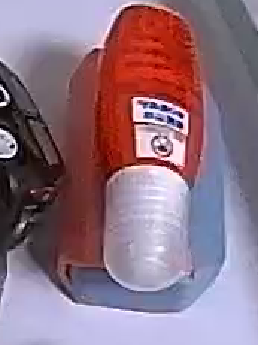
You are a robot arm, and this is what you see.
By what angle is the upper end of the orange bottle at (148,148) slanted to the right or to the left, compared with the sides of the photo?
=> To the right by 2 degrees
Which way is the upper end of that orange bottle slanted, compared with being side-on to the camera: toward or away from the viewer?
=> Away from the viewer
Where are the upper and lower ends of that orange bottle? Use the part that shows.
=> (149,5) and (141,291)
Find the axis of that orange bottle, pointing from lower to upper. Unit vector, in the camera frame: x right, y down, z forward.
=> [0.05, -0.85, 0.52]
